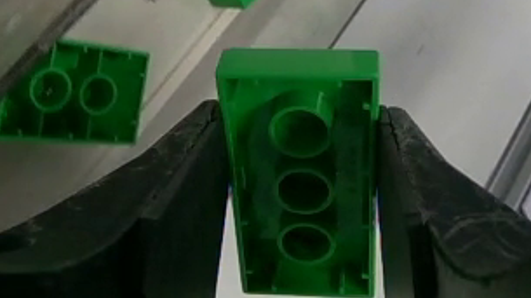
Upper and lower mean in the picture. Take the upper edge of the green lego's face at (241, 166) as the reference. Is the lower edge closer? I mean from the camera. No
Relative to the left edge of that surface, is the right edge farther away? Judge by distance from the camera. No
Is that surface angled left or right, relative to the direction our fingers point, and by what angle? 4 degrees left
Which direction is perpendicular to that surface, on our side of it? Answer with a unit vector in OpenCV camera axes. (-0.14, 0.59, -0.80)
